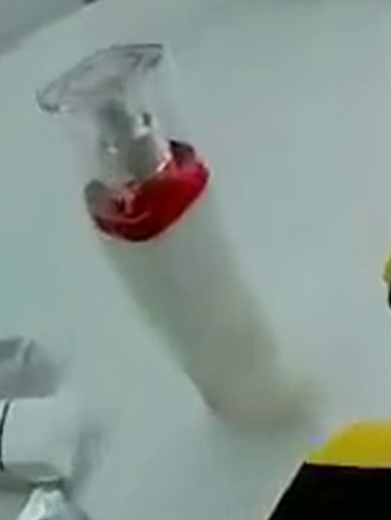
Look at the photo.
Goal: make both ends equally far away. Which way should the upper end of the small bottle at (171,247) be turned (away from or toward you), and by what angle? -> turn it away from me by 33°
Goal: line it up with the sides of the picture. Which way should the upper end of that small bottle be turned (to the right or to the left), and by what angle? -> turn it right by 27°
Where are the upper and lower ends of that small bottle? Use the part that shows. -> (93,55) and (278,424)
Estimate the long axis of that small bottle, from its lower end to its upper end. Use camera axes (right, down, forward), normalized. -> (-0.40, -0.76, -0.51)
